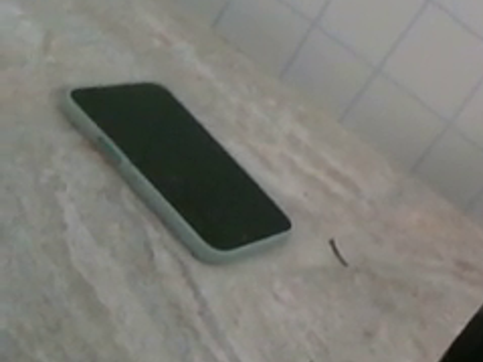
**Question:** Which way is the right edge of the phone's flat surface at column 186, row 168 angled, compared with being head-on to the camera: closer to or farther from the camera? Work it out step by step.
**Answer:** Normal (right, down, forward): [0.38, -0.68, -0.62]
Result: farther from the camera

